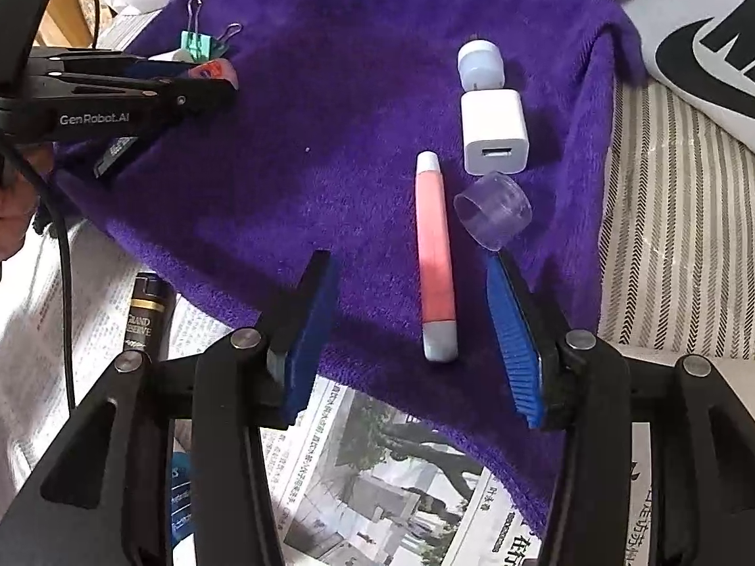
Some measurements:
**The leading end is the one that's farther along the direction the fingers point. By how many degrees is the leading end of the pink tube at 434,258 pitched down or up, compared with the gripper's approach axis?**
up by 39°

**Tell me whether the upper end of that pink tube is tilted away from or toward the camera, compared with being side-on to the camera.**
away from the camera

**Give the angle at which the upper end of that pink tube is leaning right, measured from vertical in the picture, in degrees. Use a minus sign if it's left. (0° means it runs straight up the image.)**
-5

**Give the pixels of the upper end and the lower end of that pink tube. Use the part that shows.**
425,152 and 442,363

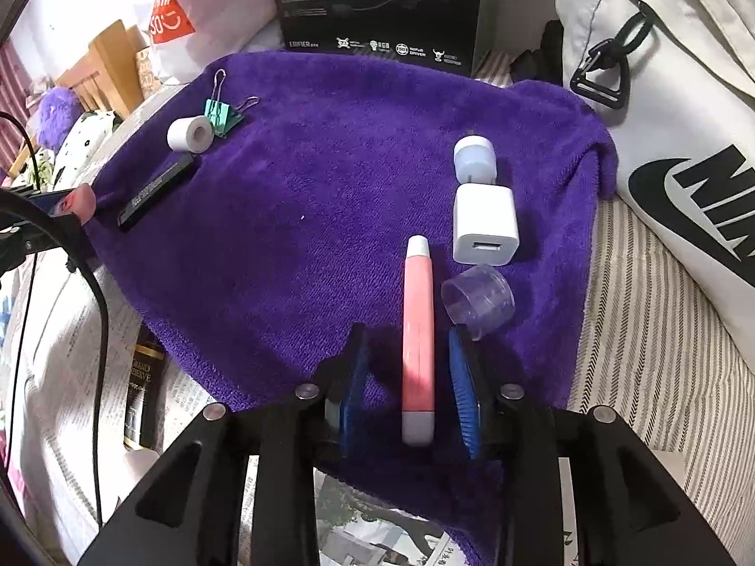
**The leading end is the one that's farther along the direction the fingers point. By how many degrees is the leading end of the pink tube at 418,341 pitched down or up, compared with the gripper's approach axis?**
up by 45°

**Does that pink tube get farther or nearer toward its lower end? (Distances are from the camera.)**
nearer

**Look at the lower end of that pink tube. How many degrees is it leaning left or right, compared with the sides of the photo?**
right by 1°

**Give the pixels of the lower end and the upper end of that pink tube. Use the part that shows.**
420,446 and 416,235

